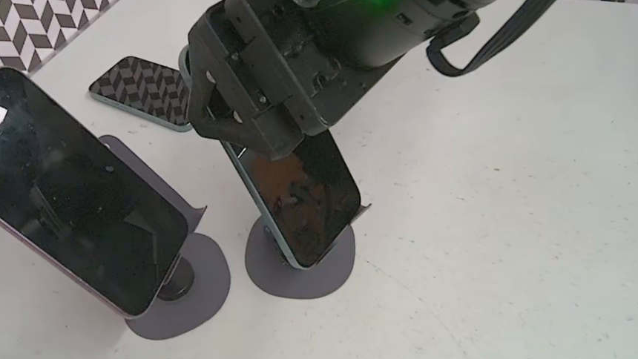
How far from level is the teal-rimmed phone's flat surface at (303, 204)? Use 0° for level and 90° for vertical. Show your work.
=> Normal (right, down, forward): x=0.65, y=0.06, z=-0.75
Up: x=-0.04, y=-0.68, z=-0.73
Result: 61 degrees
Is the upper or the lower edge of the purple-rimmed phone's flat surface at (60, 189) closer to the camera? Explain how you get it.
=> Normal (right, down, forward): x=0.70, y=-0.24, z=-0.67
Result: lower
